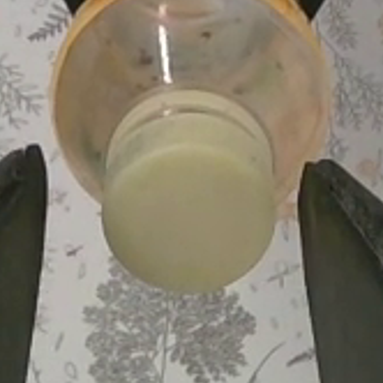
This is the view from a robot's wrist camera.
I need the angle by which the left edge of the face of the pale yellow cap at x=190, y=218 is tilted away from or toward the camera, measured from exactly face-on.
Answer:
Toward by 5°
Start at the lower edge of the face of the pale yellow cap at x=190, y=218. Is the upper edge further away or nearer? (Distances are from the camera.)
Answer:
Nearer
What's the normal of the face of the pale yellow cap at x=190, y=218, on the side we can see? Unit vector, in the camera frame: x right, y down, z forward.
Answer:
x=0.08, y=0.44, z=-0.89
